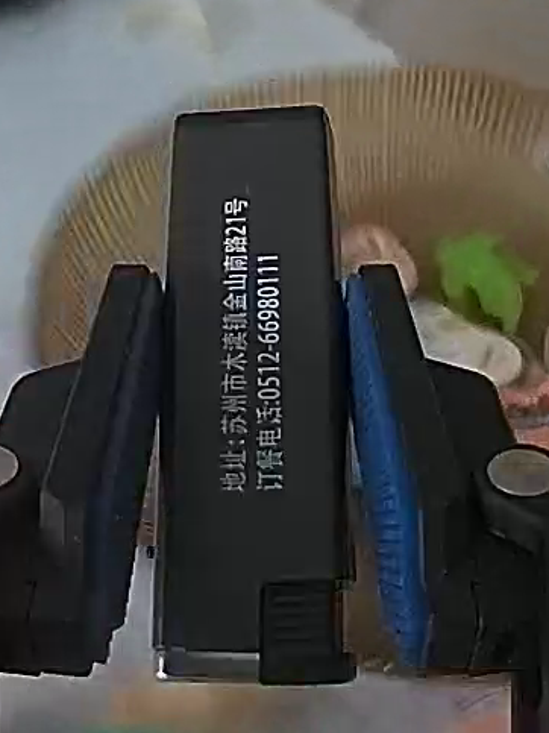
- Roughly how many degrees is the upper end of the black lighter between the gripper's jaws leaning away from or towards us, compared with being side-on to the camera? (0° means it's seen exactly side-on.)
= 26 deg away
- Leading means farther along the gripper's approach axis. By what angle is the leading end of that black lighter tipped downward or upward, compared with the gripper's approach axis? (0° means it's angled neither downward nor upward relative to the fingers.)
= 30 deg up
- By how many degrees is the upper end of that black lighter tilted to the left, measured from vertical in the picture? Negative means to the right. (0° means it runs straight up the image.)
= 0
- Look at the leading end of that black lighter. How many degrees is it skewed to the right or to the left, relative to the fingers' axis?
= 0 deg
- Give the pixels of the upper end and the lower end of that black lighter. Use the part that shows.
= (253, 106) and (255, 687)
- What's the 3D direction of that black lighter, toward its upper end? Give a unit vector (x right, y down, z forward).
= x=-0.02, y=-0.90, z=0.43
